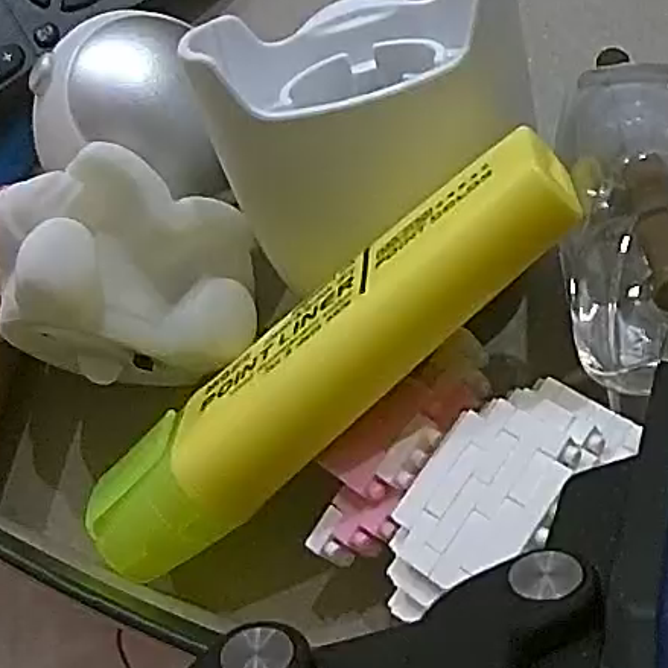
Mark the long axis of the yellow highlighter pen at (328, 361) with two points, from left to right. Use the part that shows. (108, 565) and (559, 161)
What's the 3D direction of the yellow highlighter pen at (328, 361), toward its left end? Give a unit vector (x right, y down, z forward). (-0.70, 0.61, 0.38)
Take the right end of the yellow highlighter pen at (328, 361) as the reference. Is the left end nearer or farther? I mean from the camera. Farther.
